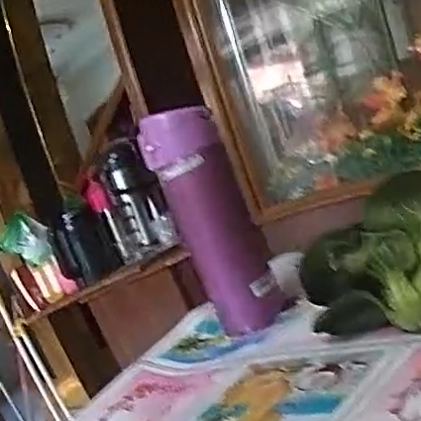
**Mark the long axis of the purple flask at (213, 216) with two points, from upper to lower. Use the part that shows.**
(172, 104) and (259, 329)

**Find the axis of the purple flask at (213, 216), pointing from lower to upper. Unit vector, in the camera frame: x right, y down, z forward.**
x=-0.39, y=-0.92, z=-0.07

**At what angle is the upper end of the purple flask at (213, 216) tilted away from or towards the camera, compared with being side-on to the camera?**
5° towards

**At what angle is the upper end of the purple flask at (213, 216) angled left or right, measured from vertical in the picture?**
21° left

